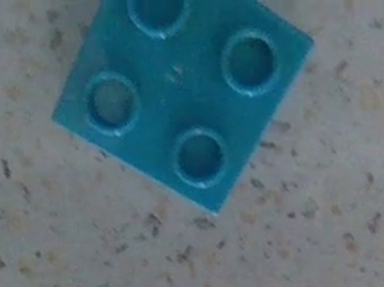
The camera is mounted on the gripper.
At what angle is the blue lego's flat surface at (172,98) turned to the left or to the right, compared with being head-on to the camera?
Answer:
Left by 2°
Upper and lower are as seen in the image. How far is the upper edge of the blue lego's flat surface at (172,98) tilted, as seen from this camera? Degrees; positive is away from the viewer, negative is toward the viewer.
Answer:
-3
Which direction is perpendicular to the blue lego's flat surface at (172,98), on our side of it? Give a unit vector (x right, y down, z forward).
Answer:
x=-0.01, y=0.10, z=-0.99
